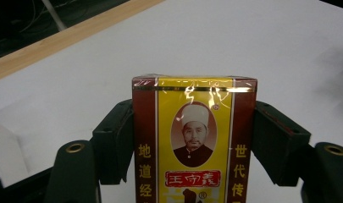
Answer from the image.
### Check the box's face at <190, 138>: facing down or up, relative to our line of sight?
Down

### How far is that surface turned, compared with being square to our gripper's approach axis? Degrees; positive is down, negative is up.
-12

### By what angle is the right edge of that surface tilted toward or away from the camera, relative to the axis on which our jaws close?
0°

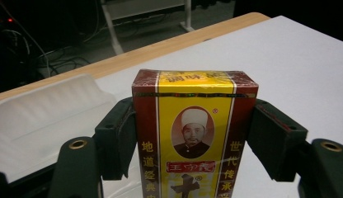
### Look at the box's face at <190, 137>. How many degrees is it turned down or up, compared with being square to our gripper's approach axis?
7° down

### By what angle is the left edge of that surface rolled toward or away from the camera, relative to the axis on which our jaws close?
1° toward the camera

